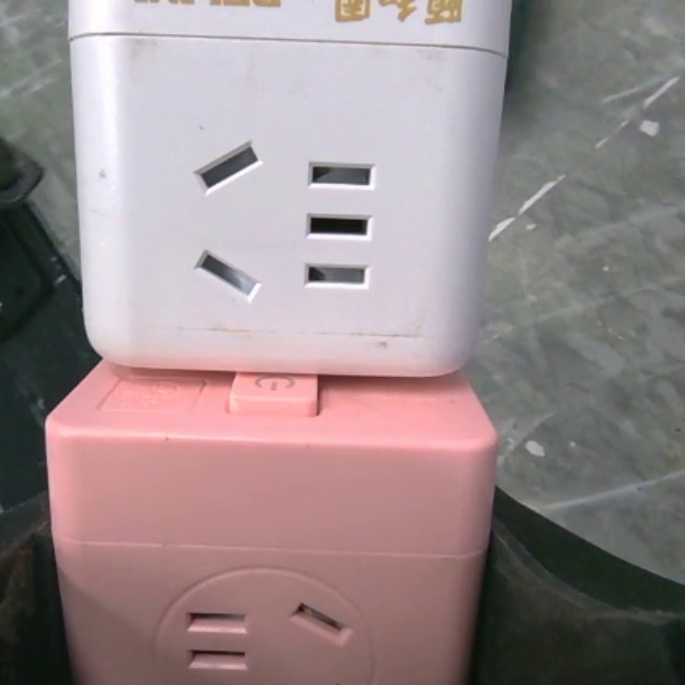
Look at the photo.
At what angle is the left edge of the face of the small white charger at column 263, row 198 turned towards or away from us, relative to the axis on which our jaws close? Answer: 1 deg towards.
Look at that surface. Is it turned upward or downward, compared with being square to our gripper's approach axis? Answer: Up.
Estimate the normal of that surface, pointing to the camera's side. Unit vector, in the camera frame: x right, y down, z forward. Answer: (0.06, 0.22, -0.97)
